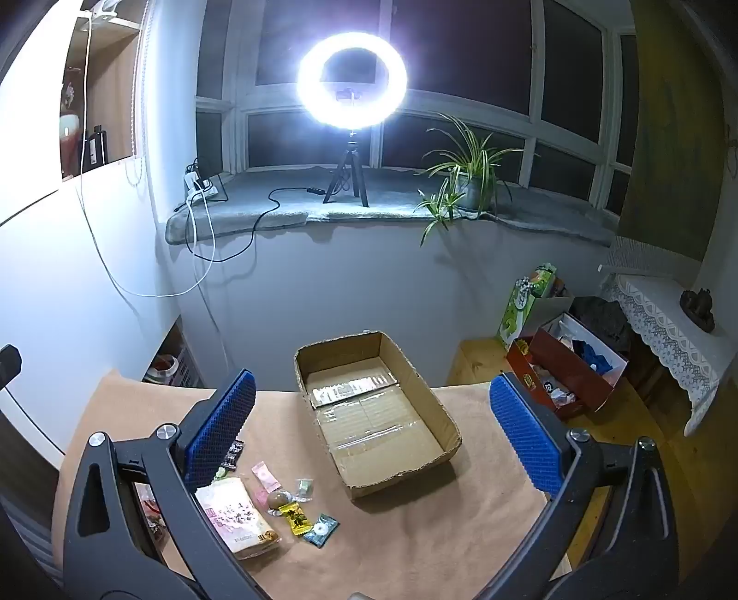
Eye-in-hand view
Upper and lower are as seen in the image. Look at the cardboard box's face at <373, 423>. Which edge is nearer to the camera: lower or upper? the lower edge
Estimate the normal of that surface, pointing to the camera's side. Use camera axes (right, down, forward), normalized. (0.03, -0.83, -0.56)
